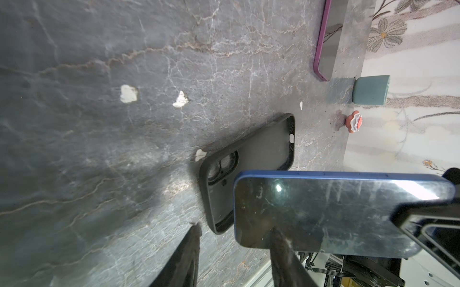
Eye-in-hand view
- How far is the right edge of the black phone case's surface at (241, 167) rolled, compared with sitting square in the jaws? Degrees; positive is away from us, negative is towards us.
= 44
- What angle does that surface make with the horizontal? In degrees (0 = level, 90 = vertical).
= 1°.
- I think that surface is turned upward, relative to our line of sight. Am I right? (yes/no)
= No.
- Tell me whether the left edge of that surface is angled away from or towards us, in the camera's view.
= Towards.
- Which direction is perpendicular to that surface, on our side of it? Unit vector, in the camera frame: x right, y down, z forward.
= x=0.68, y=0.18, z=-0.71
